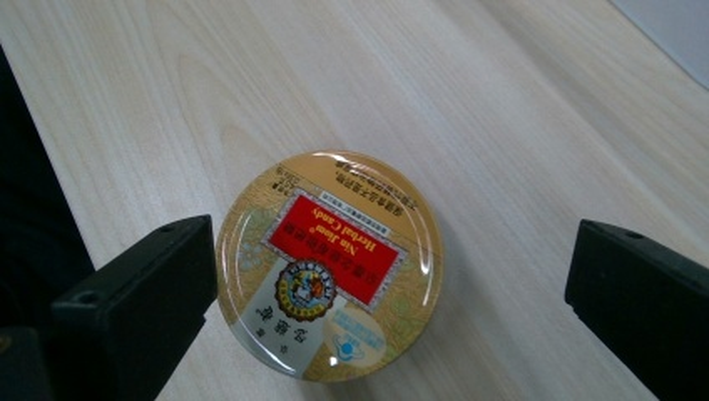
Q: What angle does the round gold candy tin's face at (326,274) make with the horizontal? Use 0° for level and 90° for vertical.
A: 1 degree
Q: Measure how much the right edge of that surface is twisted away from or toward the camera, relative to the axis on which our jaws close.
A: 3 degrees toward the camera
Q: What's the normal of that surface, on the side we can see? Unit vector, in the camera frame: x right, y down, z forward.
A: x=-0.05, y=-0.28, z=-0.96
